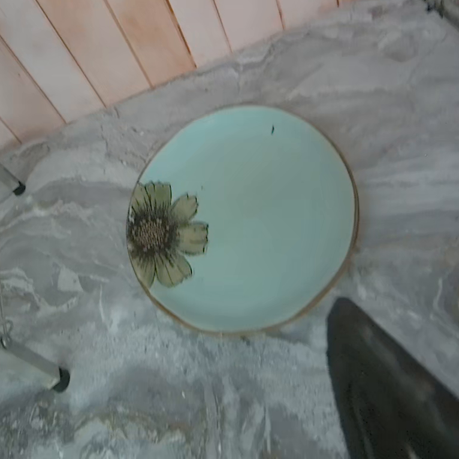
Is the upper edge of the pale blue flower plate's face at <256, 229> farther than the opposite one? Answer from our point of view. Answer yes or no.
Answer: yes
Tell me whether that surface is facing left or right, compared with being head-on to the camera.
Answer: left
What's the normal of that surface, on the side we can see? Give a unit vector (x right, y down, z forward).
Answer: (-0.28, -0.41, -0.87)
